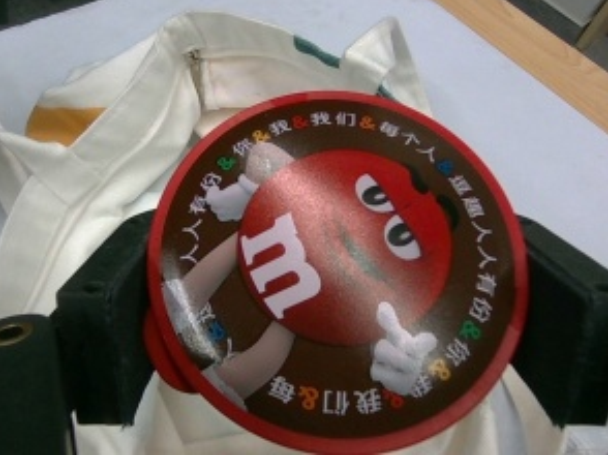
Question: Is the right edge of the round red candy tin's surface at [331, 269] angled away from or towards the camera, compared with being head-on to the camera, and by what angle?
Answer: 7 deg away

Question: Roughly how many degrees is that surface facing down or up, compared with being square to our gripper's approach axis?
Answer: 39 deg up

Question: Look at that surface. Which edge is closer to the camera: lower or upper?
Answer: Lower

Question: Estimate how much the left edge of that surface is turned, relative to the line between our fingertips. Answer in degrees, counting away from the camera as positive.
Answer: -1

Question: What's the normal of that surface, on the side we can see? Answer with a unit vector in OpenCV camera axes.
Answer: [0.06, -0.33, -0.94]

